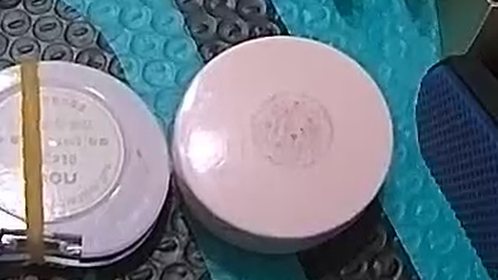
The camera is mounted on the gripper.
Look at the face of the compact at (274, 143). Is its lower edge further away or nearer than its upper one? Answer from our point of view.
Nearer.
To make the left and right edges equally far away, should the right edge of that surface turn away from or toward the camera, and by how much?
Turn it 9 degrees toward the camera.
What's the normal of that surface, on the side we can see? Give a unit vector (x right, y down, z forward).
[0.12, -0.34, -0.93]
